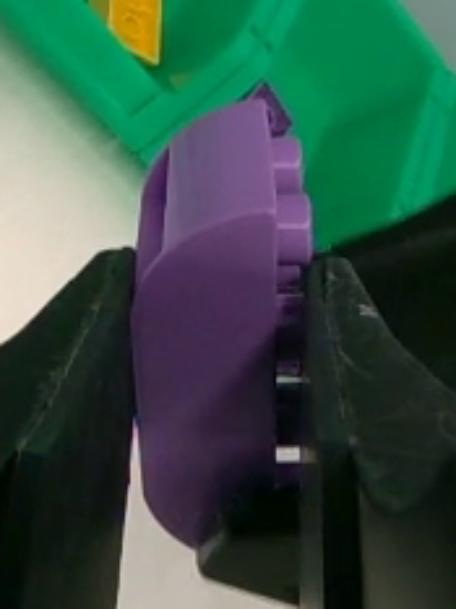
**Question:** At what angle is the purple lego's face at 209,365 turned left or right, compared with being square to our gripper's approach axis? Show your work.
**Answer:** Normal (right, down, forward): x=-0.08, y=0.50, z=-0.86
Fingers: x=0.02, y=-0.85, z=0.52
Result: 4 degrees left

